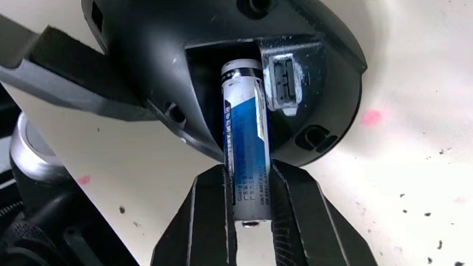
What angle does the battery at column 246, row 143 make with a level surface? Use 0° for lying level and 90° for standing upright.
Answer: 25°
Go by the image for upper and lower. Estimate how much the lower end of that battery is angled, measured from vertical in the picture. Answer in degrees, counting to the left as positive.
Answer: -6
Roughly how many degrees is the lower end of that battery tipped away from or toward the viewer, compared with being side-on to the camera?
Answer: 17° toward
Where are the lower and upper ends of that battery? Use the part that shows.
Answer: column 255, row 226 and column 237, row 59
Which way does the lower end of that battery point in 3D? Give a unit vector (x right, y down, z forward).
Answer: x=0.10, y=0.95, z=-0.30
